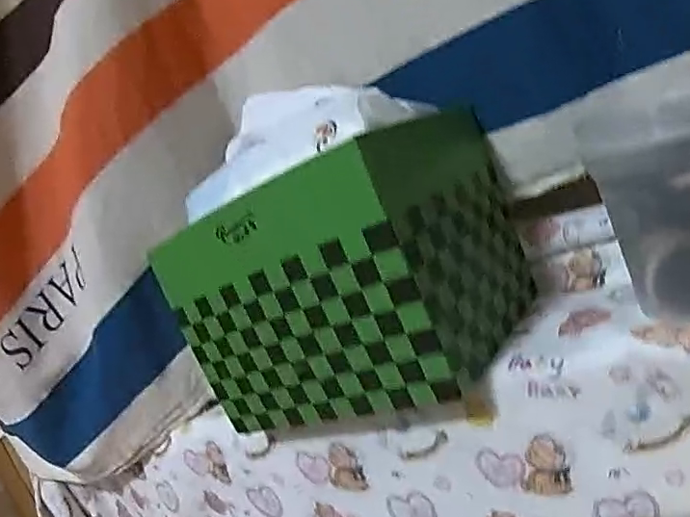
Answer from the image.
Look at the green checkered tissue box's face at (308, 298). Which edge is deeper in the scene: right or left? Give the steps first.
Normal (right, down, forward): x=-0.52, y=0.34, z=-0.78
Result: Left

